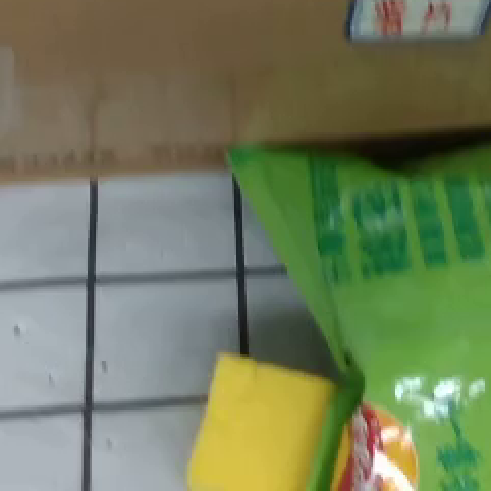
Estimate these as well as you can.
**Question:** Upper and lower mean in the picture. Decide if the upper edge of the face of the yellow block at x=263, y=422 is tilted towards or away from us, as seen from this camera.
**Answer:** away

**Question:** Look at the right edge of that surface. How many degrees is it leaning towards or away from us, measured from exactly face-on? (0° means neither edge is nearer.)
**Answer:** towards by 7 degrees

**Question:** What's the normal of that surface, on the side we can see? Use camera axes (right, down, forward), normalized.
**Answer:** (-0.13, -0.34, -0.93)

